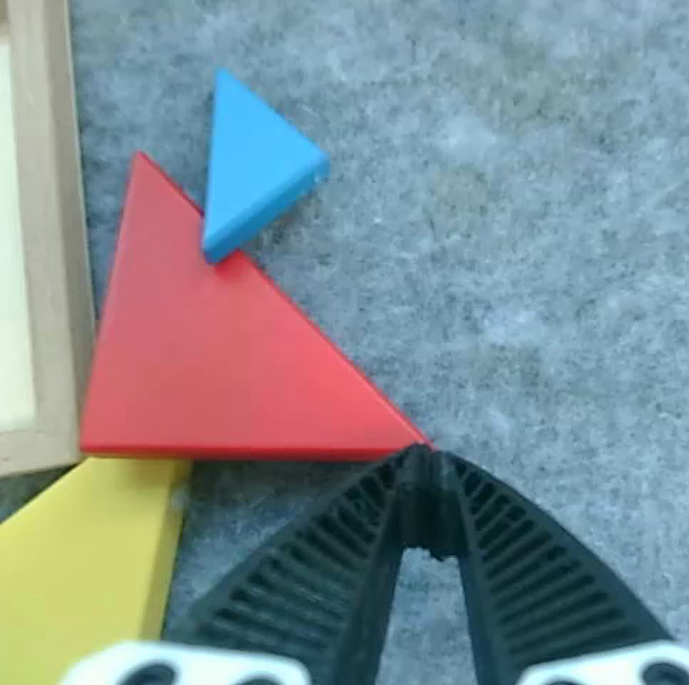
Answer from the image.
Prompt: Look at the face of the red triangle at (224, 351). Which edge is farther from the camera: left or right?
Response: The left edge

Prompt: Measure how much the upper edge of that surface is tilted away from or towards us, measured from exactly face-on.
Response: 17 degrees away from us

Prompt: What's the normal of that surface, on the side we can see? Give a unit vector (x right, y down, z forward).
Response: x=-0.13, y=-0.29, z=-0.95

